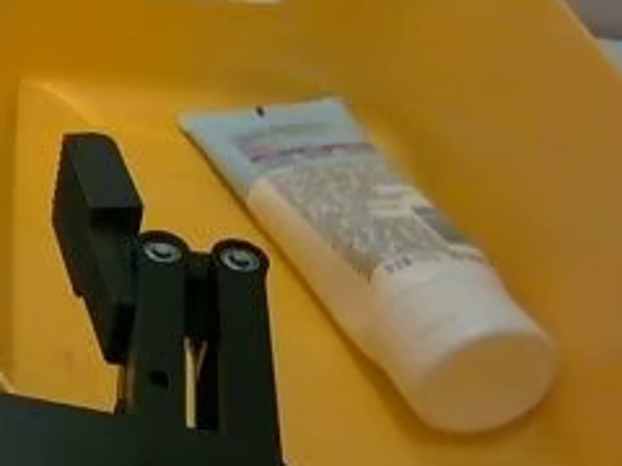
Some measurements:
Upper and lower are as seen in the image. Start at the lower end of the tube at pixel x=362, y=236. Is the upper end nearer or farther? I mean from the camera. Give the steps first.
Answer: Ends: upper x=228, y=82; lower x=520, y=416
Axis, lower to upper (right, down, forward): x=-0.40, y=-0.56, z=0.72
Result: Farther.
